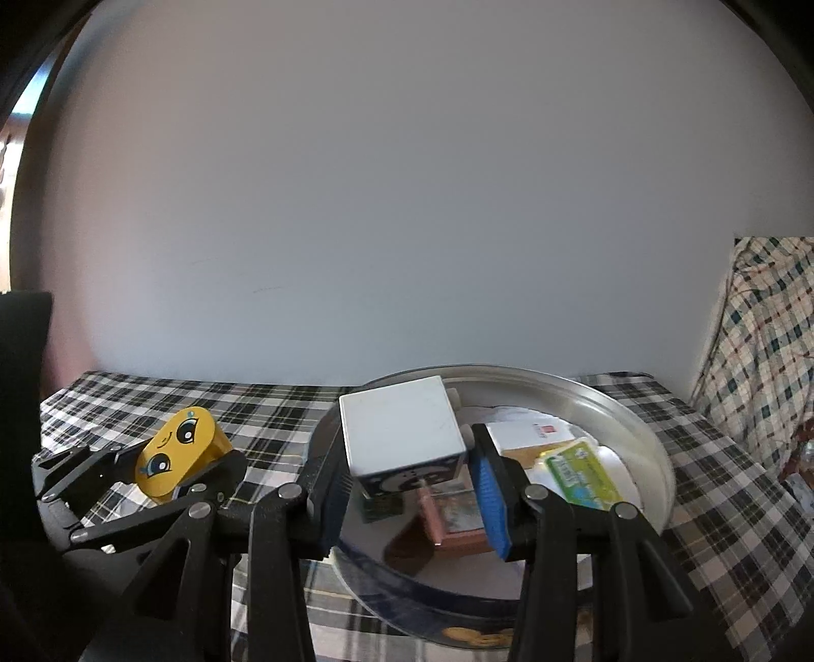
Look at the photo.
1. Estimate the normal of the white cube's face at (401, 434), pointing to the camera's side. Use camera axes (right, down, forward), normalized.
(-0.04, -0.69, -0.73)
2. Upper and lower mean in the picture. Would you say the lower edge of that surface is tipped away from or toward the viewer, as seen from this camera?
toward
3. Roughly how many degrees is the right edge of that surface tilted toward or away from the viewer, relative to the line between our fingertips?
2 degrees toward
